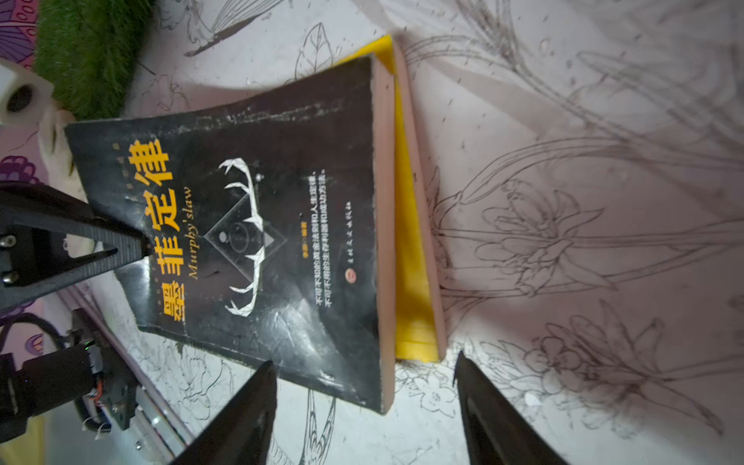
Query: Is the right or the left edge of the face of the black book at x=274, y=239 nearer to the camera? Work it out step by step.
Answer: Normal (right, down, forward): (-0.43, 0.12, -0.89)
Result: right
